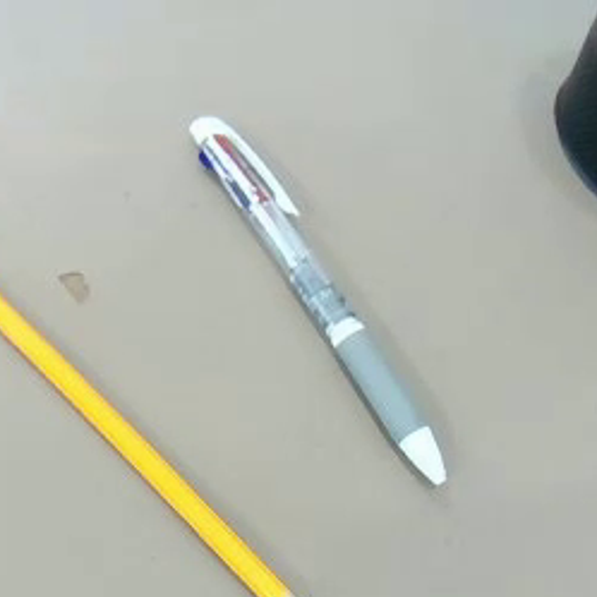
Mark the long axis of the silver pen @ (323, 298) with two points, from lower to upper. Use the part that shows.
(436, 486) and (199, 117)
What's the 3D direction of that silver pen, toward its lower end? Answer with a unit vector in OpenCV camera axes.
x=0.49, y=0.79, z=-0.38
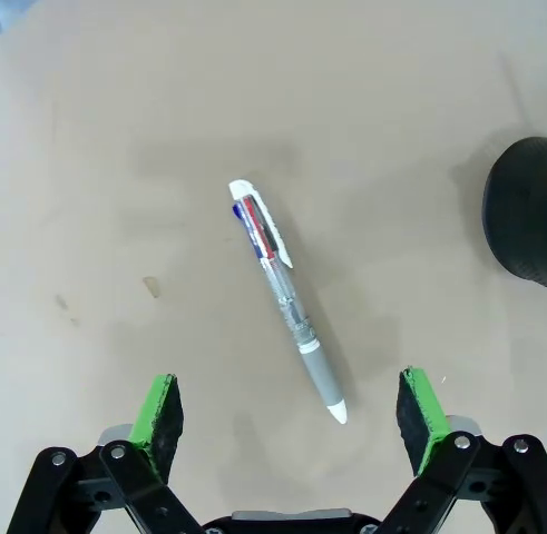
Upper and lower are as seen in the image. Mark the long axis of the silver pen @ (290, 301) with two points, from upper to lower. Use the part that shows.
(239, 178) and (341, 424)
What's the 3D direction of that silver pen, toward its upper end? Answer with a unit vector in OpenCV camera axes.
x=-0.38, y=-0.91, z=-0.15
